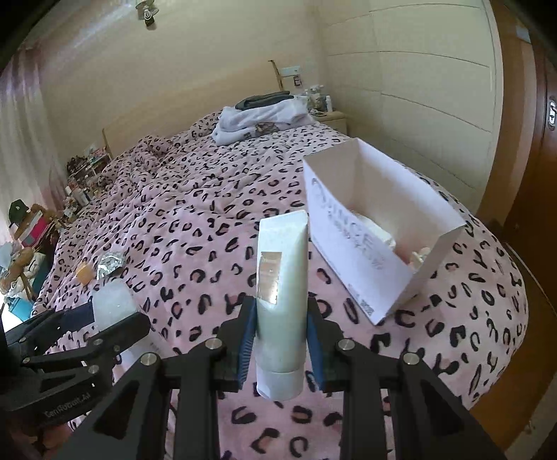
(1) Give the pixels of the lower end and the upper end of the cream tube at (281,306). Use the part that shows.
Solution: (280,400) and (281,210)
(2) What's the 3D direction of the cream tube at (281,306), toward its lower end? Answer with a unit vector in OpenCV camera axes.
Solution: [0.00, 1.00, -0.07]
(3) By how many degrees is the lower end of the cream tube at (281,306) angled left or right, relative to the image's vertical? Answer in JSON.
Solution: {"direction": "none", "degrees": 0}
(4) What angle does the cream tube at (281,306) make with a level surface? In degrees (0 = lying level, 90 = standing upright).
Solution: 42 deg
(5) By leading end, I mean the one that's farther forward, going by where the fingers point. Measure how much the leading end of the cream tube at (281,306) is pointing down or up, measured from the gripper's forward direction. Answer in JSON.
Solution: {"direction": "up", "degrees": 75}
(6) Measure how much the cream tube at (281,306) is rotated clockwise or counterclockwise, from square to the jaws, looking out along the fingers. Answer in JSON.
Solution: {"direction": "none", "degrees": 0}
